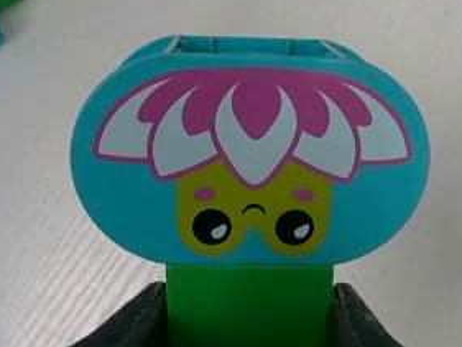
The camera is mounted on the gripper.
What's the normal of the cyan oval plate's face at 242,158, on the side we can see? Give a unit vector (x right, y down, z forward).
[0.01, 0.33, -0.94]

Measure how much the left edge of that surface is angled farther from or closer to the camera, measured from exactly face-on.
closer to the camera by 1°

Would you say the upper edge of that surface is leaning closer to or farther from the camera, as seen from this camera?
closer to the camera

